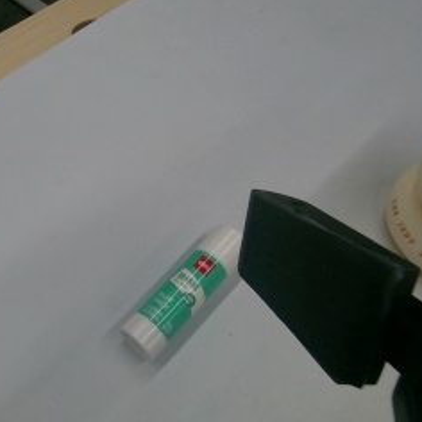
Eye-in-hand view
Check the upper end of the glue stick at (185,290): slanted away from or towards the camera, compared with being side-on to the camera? Away
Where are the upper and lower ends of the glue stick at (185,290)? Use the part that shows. (237,231) and (133,348)
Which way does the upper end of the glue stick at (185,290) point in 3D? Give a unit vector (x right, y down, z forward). x=0.56, y=-0.63, z=0.54
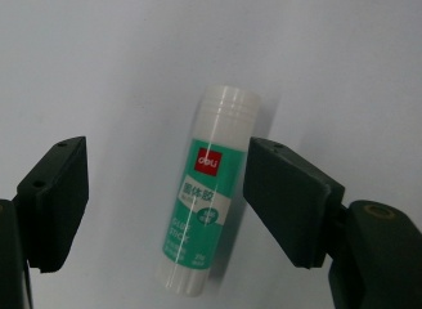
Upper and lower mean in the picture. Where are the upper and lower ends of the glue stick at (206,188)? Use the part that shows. (234,87) and (178,293)
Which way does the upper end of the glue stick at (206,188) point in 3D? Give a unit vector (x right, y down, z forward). x=0.25, y=-0.97, z=-0.04
